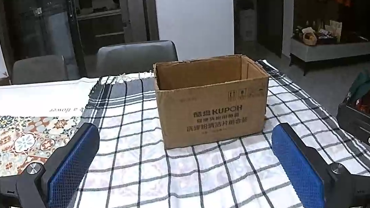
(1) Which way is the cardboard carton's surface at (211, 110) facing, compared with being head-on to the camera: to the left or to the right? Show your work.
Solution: Normal (right, down, forward): (0.14, 0.53, -0.83)
Result: right
